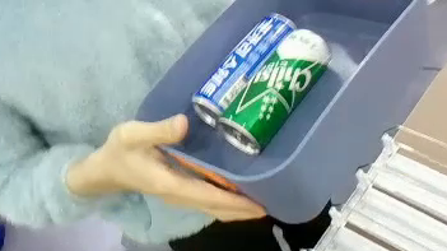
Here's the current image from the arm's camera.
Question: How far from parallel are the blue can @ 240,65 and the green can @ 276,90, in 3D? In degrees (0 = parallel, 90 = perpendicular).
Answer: 1°

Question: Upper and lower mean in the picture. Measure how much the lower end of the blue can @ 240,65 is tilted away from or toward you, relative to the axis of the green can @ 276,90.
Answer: 1° toward

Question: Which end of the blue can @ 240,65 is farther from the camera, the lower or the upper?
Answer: upper

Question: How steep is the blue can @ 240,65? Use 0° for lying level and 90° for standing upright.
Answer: 3°

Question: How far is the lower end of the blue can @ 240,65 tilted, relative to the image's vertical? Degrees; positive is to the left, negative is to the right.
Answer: 40

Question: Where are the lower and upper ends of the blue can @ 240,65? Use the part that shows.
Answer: 199,118 and 284,15

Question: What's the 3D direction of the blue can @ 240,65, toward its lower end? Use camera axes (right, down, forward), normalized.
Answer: (-0.57, 0.78, -0.27)

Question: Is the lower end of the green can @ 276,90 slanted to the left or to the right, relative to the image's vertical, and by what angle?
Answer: 37° left

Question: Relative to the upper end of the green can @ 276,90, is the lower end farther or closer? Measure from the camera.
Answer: closer

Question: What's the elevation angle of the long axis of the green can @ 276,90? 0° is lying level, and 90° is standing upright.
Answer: 4°

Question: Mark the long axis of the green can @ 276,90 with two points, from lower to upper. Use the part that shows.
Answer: 235,146 and 319,36

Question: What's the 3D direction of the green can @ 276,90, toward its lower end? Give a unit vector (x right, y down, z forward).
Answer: (-0.56, 0.79, -0.25)

